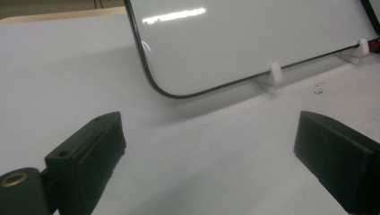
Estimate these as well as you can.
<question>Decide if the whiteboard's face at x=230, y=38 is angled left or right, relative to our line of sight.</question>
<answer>Right.</answer>
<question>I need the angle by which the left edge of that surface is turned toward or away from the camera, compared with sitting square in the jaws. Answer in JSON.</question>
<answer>{"direction": "toward", "degrees": 23}</answer>
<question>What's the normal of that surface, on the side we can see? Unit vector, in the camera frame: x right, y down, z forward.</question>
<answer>(0.39, 0.04, -0.92)</answer>
